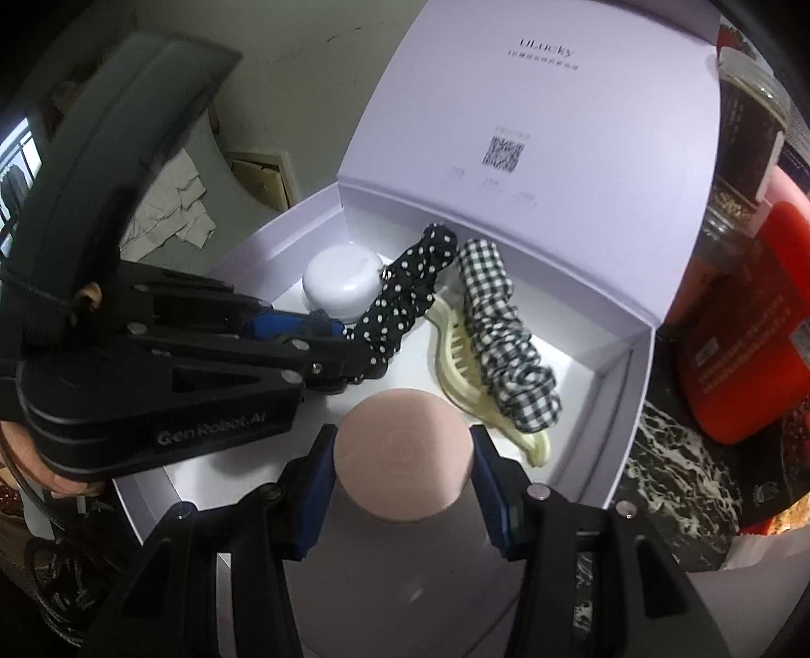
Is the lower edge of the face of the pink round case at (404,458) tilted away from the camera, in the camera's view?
no

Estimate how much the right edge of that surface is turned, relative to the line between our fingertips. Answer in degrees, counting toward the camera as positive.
0

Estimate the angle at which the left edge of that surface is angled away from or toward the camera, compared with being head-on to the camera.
0°

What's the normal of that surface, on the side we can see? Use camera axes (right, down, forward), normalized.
x=0.01, y=-0.60, z=-0.80

